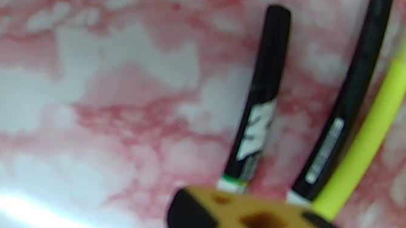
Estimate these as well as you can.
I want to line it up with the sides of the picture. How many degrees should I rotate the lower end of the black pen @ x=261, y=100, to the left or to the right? turn it to the right by 15 degrees
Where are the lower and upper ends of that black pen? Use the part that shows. x=231, y=193 and x=281, y=5
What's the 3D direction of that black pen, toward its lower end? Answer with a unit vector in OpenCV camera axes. [-0.28, 0.96, -0.02]
